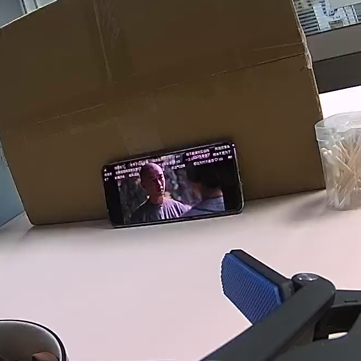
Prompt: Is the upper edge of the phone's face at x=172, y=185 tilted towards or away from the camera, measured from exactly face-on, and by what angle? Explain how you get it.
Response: Normal (right, down, forward): x=-0.34, y=0.04, z=-0.94
Result: 3 degrees towards the camera

